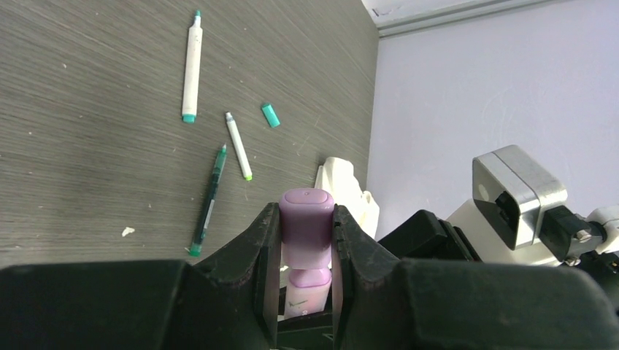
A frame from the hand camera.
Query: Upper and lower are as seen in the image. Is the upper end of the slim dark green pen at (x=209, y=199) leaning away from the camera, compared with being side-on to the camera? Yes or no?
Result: yes
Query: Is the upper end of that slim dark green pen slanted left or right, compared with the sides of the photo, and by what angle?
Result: 15 deg right
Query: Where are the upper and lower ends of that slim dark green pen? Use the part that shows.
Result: (x=224, y=144) and (x=194, y=256)
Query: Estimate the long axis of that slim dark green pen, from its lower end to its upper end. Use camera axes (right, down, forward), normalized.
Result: x=0.17, y=-0.94, z=0.30
